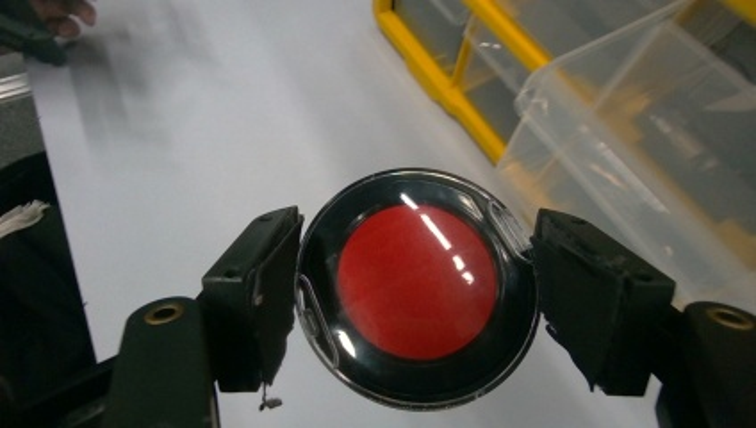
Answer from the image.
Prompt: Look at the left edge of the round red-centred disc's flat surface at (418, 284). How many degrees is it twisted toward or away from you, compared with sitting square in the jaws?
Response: 3 degrees away from me

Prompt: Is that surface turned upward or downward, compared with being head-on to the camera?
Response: upward

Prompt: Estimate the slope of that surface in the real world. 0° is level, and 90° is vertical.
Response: 6 degrees

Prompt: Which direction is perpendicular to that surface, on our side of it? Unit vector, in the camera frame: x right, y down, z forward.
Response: [-0.04, -0.46, -0.88]

